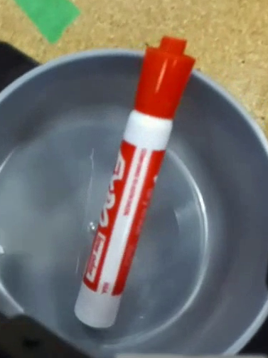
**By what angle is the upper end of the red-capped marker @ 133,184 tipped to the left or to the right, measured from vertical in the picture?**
Right by 17 degrees

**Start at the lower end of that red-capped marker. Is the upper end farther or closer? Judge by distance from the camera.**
Closer

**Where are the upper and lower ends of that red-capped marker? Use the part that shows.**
176,38 and 90,326

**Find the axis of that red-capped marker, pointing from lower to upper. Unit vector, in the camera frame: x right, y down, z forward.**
[0.27, -0.92, -0.28]

